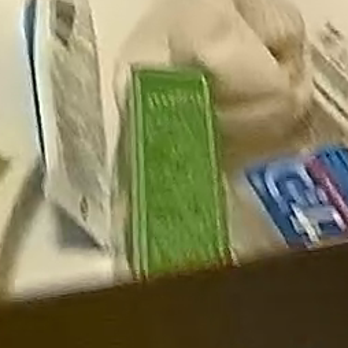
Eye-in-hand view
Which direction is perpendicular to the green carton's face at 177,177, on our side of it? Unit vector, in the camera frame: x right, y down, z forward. (0.14, -0.64, -0.76)
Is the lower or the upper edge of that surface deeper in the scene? The upper edge.
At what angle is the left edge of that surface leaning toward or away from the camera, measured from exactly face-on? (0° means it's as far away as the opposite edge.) 11 deg toward the camera.
